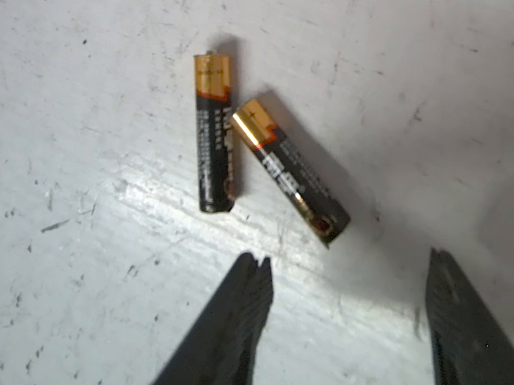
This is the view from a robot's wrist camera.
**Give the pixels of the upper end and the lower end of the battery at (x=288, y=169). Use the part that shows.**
(x=240, y=107) and (x=339, y=234)

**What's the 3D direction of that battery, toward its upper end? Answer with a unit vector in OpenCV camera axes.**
x=-0.65, y=-0.76, z=-0.02

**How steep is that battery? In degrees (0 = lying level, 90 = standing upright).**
2 deg

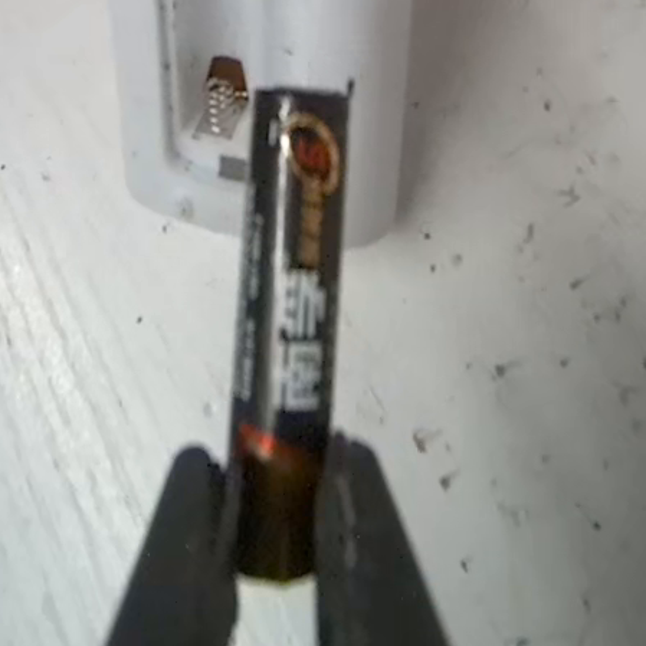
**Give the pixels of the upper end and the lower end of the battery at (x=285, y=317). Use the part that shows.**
(x=299, y=90) and (x=270, y=580)

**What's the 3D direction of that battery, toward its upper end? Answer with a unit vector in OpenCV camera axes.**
x=0.07, y=-0.99, z=-0.13

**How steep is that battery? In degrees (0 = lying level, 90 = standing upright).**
10 deg

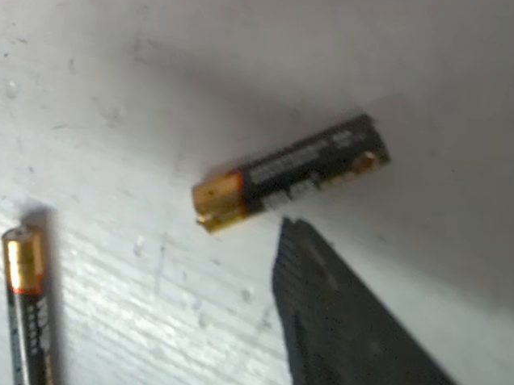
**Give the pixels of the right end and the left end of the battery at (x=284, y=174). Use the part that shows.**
(x=380, y=135) and (x=194, y=211)

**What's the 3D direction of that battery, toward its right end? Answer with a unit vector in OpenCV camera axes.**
x=0.91, y=-0.38, z=-0.19

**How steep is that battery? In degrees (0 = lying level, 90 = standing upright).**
0 deg

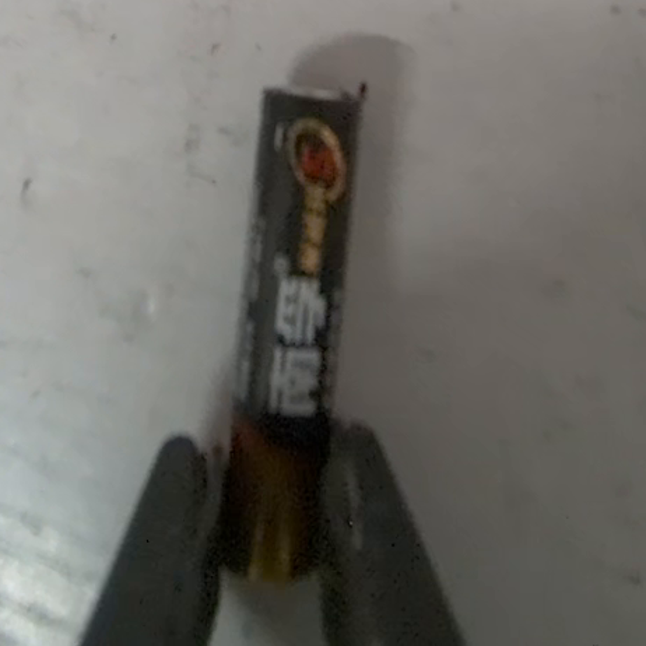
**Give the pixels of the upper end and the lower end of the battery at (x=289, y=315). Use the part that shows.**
(x=309, y=89) and (x=266, y=580)

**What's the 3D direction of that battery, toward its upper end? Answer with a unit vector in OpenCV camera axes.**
x=0.10, y=-0.94, z=-0.31

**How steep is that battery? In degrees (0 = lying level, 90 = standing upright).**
2 deg

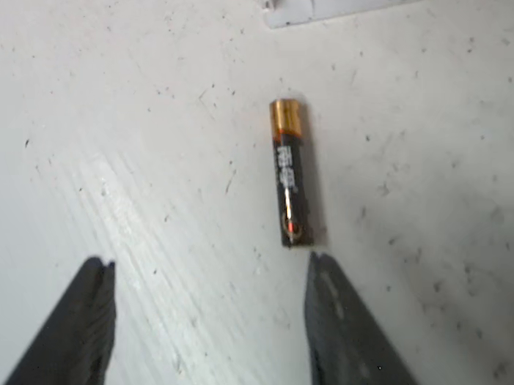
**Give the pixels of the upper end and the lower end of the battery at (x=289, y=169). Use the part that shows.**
(x=284, y=99) and (x=295, y=246)

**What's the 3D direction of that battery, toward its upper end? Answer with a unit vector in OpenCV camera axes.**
x=-0.03, y=-1.00, z=0.09

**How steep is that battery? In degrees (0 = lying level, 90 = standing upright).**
0 deg

